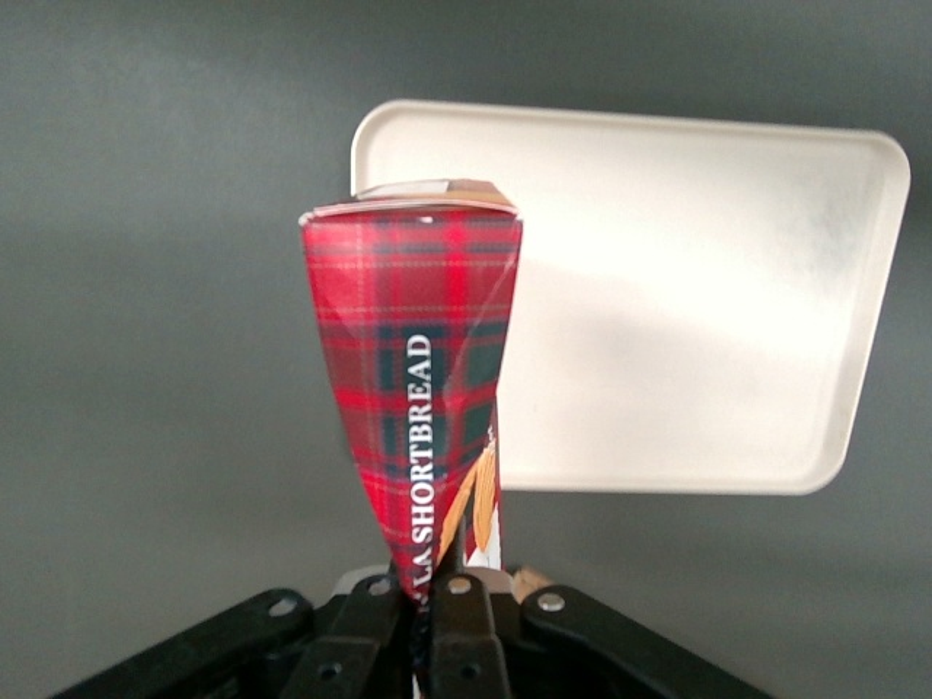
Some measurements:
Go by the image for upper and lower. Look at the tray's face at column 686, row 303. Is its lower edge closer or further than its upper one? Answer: further
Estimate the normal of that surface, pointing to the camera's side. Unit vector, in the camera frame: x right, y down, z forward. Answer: [0.05, 0.23, -0.97]
